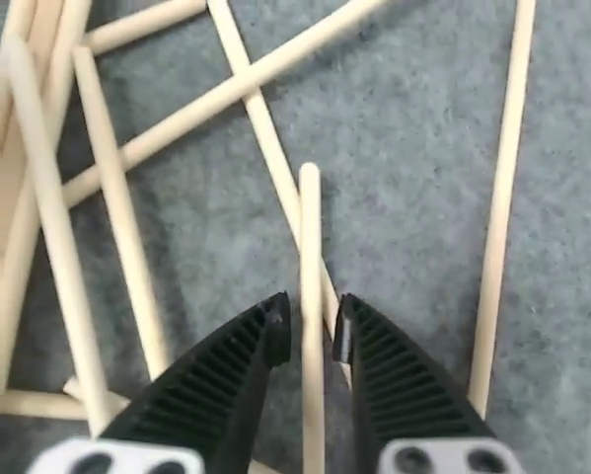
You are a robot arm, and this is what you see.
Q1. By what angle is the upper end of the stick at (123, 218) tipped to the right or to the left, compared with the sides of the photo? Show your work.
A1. Ends: upper (81, 46); lower (161, 376)
Result: 14° left

